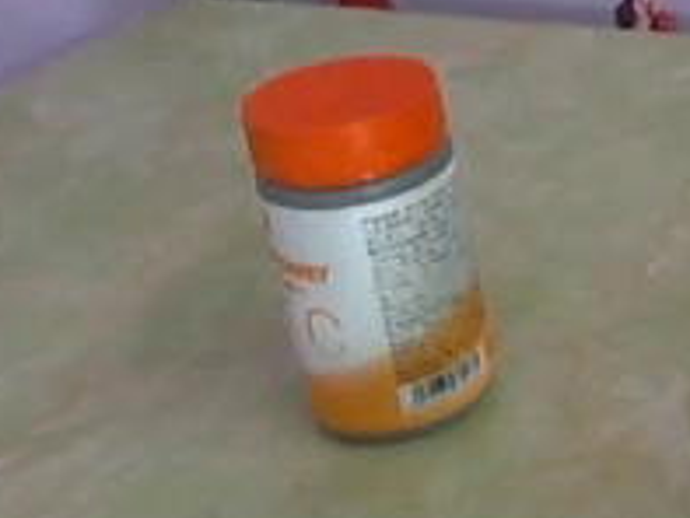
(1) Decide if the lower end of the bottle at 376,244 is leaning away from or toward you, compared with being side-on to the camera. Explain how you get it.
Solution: Ends: lower 414,432; upper 340,59
Axis, upper to lower (right, down, forward): [0.19, 0.88, 0.43]
Result: away
